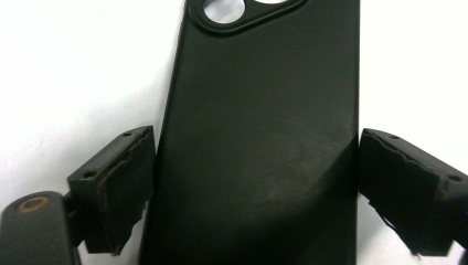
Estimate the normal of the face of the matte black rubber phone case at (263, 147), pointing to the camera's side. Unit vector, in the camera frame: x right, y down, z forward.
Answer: [0.00, -0.17, -0.98]
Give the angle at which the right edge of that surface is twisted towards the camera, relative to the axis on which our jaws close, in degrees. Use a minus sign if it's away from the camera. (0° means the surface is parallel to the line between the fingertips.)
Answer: 0
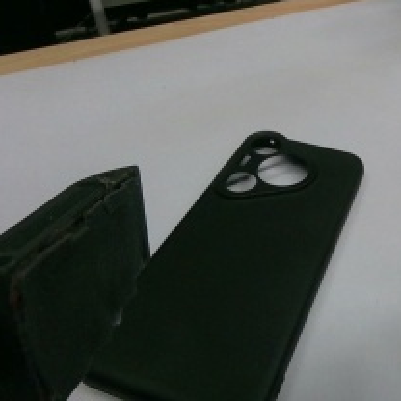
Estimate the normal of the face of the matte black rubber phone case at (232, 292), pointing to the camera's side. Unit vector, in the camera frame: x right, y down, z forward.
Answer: [-0.14, -0.72, -0.68]
